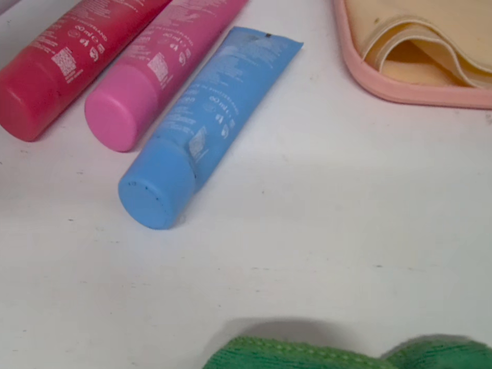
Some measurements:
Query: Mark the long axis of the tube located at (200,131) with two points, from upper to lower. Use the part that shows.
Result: (279,16) and (138,222)
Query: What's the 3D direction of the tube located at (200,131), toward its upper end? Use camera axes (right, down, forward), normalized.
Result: (0.35, -0.60, 0.72)
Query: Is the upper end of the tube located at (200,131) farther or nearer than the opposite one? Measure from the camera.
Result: Farther
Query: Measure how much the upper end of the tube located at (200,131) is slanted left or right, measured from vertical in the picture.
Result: Right by 34 deg
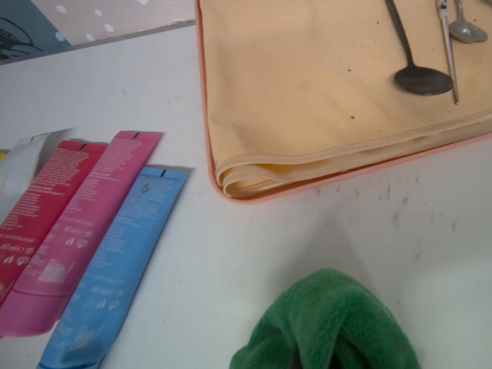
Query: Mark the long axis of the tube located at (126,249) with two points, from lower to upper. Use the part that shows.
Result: (69,368) and (165,165)
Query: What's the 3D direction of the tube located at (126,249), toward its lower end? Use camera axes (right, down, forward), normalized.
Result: (-0.26, 0.91, -0.33)
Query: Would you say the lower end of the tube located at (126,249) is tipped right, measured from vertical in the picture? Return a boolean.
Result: False
